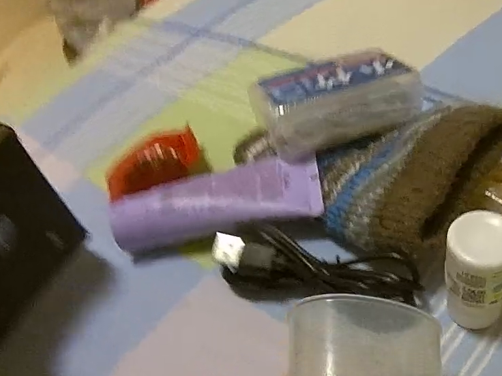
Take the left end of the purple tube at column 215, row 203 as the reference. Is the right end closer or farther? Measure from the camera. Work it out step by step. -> Ends: right column 320, row 179; left column 111, row 230
Axis, left to right (right, down, forward): (0.97, -0.21, -0.12)
Result: closer
